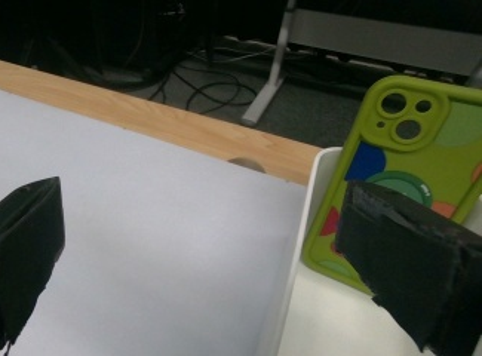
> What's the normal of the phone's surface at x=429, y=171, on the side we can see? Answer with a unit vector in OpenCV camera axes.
[-0.27, 0.39, -0.88]
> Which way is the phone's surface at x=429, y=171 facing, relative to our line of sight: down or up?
Down.
